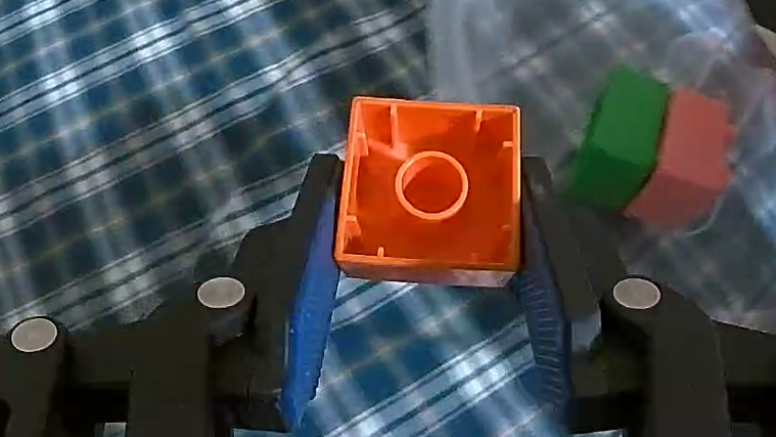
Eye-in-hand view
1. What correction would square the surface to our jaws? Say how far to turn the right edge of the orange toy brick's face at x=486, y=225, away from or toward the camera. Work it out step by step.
Normal (right, down, forward): [-0.10, -0.22, -0.97]
Line between the fingertips: [1.00, 0.01, -0.04]
Result: turn it 4° away from the camera
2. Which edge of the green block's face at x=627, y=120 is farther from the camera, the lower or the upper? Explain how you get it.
Normal (right, down, forward): [-0.03, -0.35, -0.93]
Result: upper
